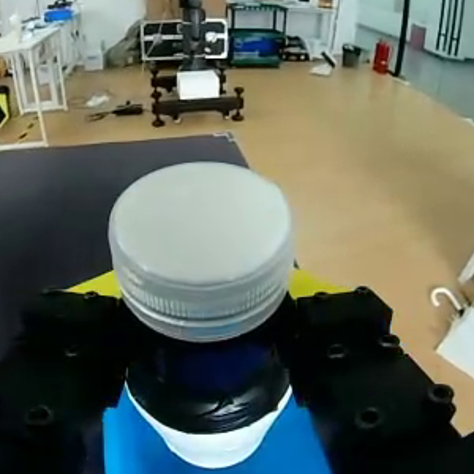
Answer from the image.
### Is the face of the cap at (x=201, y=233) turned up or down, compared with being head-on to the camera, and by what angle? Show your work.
Normal (right, down, forward): x=0.04, y=-0.60, z=-0.80
Result: 38° up

